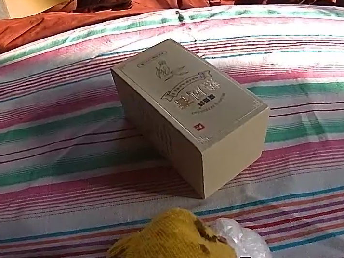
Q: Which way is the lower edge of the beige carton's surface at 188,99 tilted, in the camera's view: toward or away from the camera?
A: Toward
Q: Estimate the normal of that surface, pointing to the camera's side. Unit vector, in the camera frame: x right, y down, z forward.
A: (-0.12, -0.63, -0.77)
